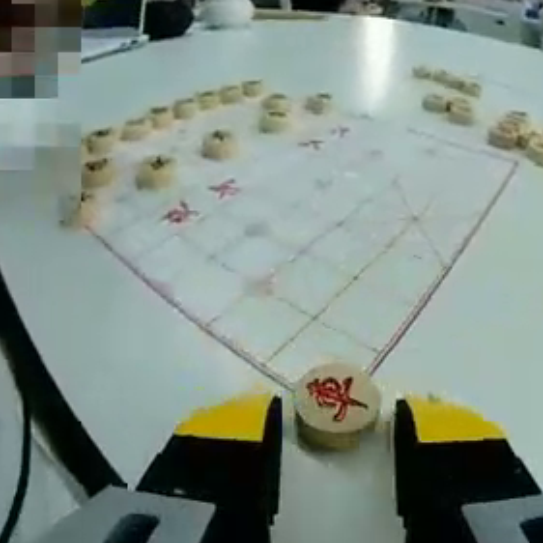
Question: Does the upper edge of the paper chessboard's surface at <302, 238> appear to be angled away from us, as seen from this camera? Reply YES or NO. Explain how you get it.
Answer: Normal (right, down, forward): [-0.06, -0.75, -0.66]
Result: YES

